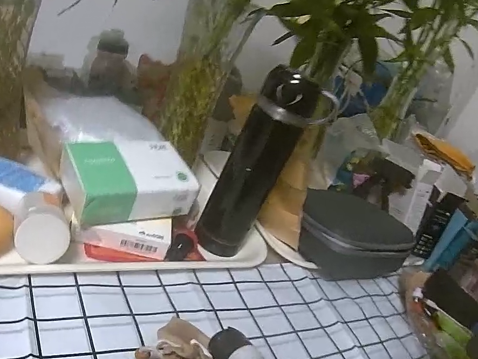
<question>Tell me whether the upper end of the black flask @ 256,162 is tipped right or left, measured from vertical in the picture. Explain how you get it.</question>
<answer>Ends: upper 303,74; lower 209,251
Result: Right</answer>
